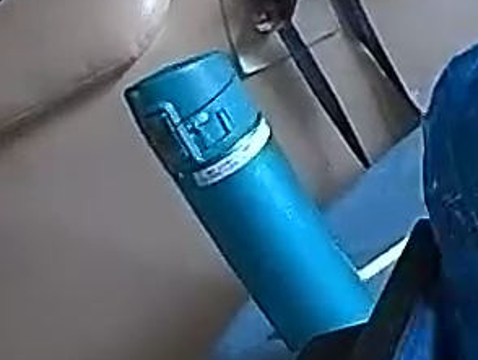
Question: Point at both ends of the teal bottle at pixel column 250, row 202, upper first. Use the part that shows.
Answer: column 169, row 62 and column 339, row 338

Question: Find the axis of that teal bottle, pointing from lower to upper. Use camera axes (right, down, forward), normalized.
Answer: (-0.49, -0.81, -0.33)

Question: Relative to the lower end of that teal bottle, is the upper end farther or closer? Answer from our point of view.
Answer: closer

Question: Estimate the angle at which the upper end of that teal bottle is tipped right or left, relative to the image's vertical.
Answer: 32° left

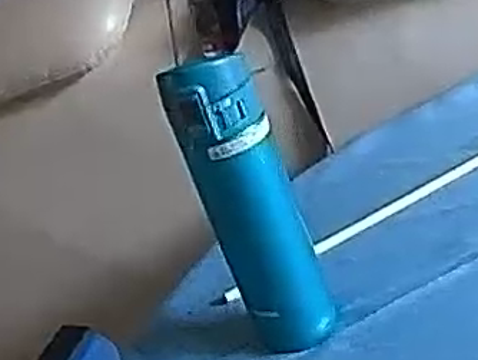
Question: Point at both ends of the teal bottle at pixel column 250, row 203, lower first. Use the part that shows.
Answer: column 304, row 348 and column 200, row 56

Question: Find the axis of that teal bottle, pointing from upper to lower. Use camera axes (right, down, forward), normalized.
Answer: (0.30, 0.86, 0.42)

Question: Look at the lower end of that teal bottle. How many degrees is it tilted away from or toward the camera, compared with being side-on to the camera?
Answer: 27° away

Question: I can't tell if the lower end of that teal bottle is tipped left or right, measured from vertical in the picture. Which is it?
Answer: right

